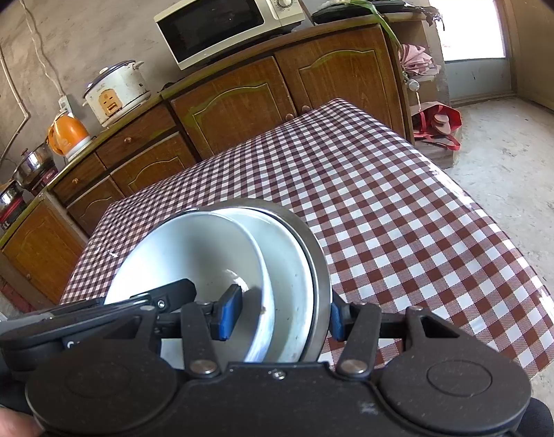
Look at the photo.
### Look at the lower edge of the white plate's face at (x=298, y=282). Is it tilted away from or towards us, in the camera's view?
towards us

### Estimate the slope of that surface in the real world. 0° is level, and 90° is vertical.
21°

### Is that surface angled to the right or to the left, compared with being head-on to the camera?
to the left

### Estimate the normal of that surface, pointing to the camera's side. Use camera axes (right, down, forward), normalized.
x=-0.47, y=-0.42, z=-0.78

